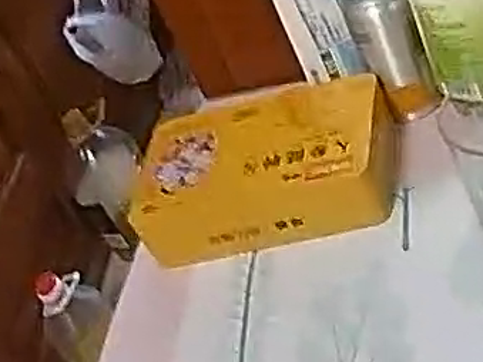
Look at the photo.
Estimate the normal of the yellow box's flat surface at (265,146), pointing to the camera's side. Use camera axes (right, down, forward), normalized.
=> (-0.41, -0.67, -0.62)
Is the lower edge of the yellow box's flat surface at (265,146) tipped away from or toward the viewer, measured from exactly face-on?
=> toward the viewer
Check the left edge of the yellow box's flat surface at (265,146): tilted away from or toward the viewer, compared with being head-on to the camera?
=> away from the viewer
